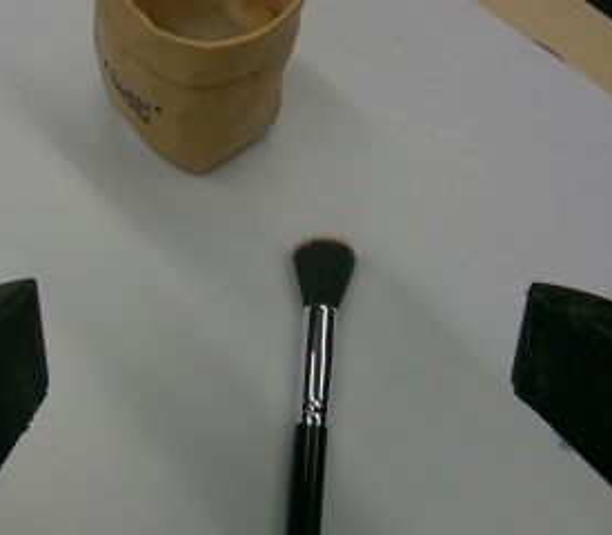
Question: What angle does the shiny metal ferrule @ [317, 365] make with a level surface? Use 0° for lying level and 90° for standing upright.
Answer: 5 degrees

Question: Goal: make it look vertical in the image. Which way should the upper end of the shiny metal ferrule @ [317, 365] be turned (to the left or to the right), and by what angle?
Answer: Turn it left by 3 degrees

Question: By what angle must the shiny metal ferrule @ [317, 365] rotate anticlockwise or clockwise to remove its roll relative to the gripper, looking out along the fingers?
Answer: Turn it anticlockwise by 7 degrees

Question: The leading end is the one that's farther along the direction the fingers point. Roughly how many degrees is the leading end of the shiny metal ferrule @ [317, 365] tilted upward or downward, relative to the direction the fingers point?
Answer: Up by 54 degrees

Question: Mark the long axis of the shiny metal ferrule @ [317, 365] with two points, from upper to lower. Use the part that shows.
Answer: [320, 307] and [314, 425]

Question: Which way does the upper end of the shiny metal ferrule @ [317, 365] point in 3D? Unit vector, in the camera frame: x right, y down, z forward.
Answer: x=0.05, y=-0.95, z=0.32

